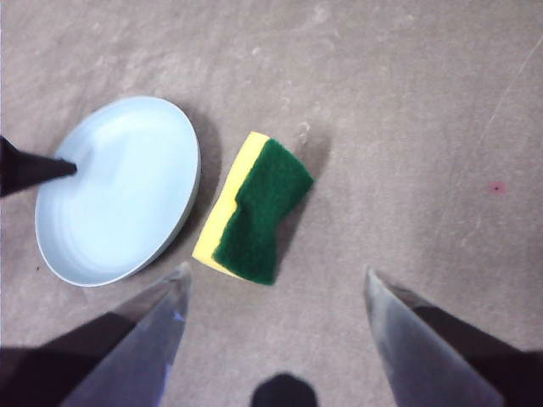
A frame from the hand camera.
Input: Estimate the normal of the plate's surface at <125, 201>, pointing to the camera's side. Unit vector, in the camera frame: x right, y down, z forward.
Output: [-0.39, -0.35, -0.85]
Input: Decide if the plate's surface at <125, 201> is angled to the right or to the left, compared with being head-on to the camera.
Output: left
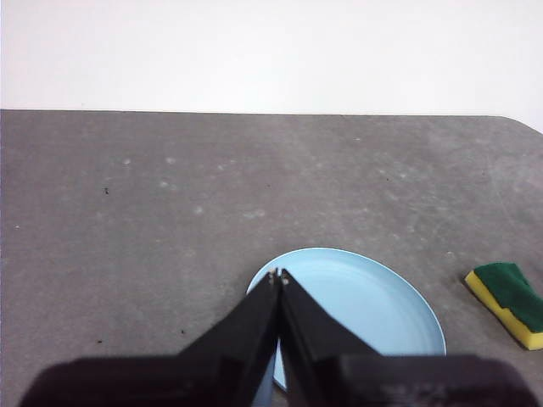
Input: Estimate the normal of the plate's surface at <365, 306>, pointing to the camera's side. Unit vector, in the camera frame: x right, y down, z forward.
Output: [0.11, -0.81, -0.58]
